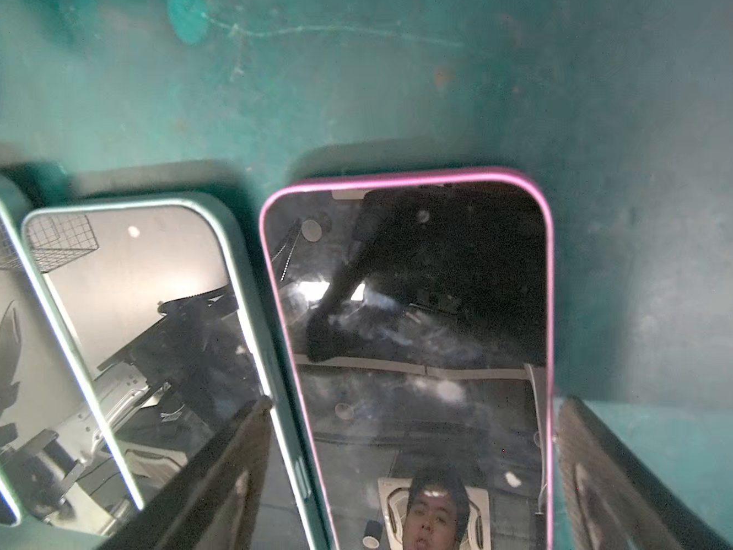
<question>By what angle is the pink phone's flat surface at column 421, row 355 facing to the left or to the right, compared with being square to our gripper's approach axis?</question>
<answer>left by 12 deg</answer>
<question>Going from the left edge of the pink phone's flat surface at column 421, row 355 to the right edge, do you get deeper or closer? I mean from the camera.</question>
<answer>closer</answer>
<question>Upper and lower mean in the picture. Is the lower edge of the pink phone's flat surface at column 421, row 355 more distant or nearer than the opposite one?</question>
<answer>more distant</answer>
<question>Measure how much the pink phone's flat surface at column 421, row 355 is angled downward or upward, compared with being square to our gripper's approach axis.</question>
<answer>up by 8 deg</answer>
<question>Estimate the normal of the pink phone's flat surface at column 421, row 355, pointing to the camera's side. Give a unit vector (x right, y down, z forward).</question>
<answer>(-0.30, 0.46, -0.83)</answer>
